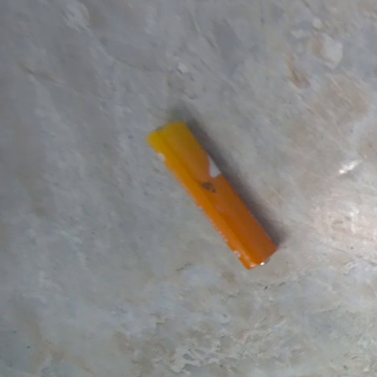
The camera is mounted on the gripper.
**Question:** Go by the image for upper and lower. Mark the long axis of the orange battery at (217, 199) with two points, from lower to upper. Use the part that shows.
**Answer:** (265, 261) and (161, 127)

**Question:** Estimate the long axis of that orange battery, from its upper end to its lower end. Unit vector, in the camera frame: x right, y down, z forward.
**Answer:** [0.55, 0.83, -0.09]

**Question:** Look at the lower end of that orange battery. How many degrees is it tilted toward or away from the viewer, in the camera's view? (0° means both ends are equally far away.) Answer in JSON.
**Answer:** {"direction": "toward", "degrees": 2}

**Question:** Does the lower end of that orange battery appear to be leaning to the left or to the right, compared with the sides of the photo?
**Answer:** right

